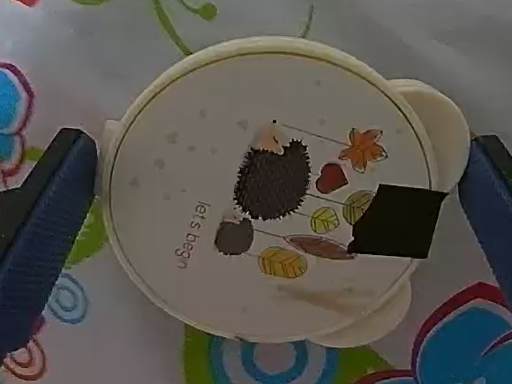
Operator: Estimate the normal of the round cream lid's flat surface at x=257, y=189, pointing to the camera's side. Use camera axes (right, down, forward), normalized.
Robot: (-0.02, 0.37, -0.93)
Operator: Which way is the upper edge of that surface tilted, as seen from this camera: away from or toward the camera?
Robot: toward
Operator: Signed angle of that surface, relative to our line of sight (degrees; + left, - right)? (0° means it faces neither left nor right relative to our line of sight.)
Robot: 1
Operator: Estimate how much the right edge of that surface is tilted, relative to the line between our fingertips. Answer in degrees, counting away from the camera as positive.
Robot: 0
